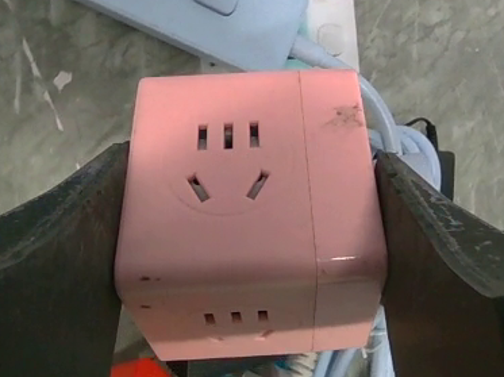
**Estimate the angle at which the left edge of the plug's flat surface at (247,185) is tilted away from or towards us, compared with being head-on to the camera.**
1° away.

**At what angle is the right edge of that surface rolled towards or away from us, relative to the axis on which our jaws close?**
2° away.

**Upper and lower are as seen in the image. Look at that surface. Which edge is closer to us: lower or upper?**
Lower.

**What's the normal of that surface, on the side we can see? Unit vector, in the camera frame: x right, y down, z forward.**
(-0.01, -0.46, -0.89)

